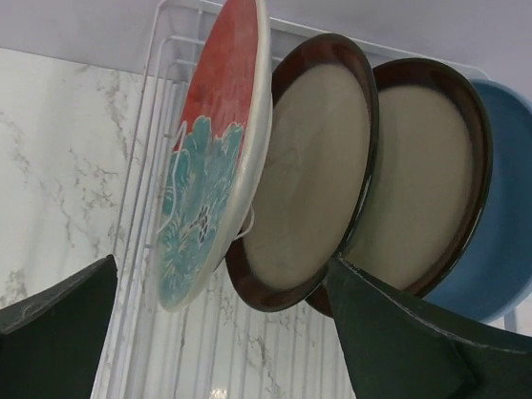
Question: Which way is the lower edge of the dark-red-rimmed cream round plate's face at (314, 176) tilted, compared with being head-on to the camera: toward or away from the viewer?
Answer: toward

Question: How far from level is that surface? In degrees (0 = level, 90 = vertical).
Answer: 77 degrees

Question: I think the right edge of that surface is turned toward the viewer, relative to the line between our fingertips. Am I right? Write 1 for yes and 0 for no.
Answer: 1

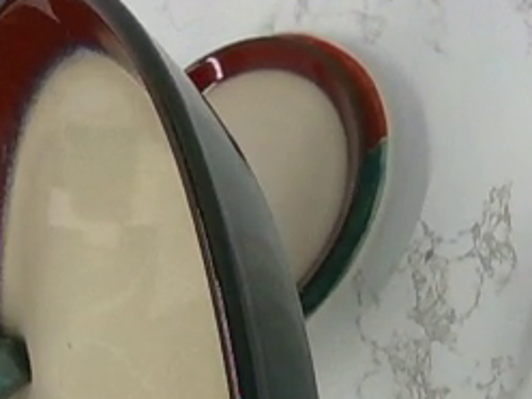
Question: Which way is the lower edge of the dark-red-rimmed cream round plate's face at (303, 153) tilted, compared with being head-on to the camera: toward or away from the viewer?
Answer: toward

